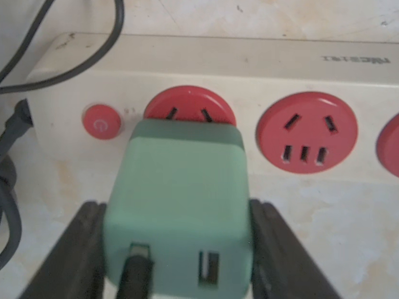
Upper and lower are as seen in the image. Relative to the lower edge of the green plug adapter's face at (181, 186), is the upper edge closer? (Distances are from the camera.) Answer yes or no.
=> No
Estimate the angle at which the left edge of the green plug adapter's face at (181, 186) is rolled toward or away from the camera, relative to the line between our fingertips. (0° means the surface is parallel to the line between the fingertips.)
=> Away by 1°
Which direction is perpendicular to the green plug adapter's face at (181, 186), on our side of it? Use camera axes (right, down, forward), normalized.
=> (0.04, -0.68, -0.74)
